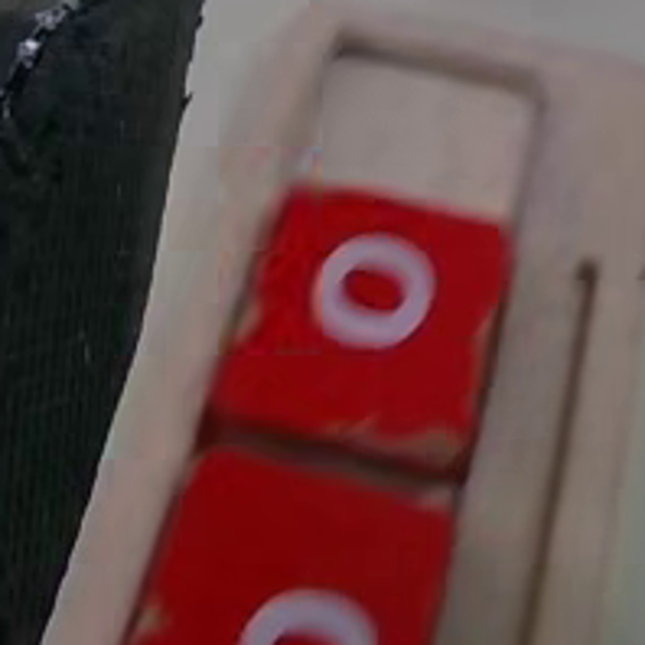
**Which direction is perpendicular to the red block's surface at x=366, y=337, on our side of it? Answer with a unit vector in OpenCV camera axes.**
x=-0.05, y=-0.35, z=-0.94

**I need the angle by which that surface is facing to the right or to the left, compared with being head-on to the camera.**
Left by 1°

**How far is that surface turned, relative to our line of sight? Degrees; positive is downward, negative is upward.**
-20

